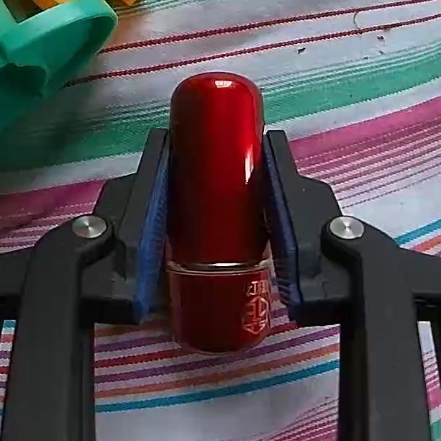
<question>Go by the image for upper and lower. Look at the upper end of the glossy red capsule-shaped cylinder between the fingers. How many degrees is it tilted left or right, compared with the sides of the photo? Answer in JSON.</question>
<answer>{"direction": "left", "degrees": 1}</answer>
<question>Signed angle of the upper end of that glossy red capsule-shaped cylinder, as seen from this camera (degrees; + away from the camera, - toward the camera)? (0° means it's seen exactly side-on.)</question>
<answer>0</answer>
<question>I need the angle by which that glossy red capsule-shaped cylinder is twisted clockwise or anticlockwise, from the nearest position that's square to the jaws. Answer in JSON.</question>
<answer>{"direction": "anticlockwise", "degrees": 1}</answer>
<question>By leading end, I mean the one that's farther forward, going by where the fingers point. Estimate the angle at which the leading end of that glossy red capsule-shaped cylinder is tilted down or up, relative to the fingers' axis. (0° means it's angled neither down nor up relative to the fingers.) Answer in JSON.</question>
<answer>{"direction": "up", "degrees": 51}</answer>
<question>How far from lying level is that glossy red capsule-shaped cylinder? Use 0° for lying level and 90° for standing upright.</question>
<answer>3°</answer>
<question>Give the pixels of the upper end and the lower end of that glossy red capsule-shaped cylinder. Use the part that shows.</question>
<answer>column 214, row 72 and column 218, row 351</answer>
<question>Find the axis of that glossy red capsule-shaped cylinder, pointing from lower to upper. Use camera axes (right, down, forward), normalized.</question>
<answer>x=-0.02, y=-1.00, z=-0.02</answer>
